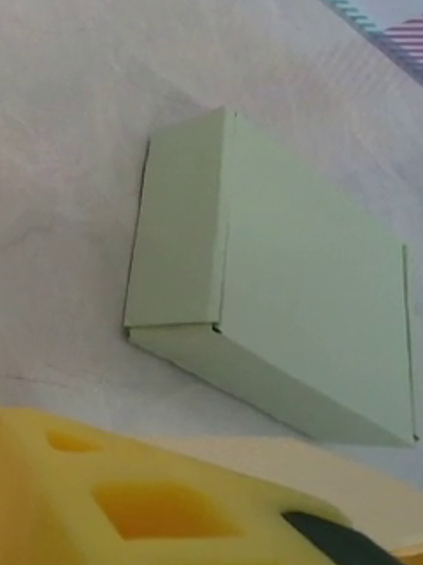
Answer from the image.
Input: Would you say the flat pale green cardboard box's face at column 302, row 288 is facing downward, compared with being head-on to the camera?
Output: No
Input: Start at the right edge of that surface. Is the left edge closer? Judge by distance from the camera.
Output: Yes
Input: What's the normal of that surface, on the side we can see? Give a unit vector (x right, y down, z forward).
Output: (0.82, -0.14, -0.55)
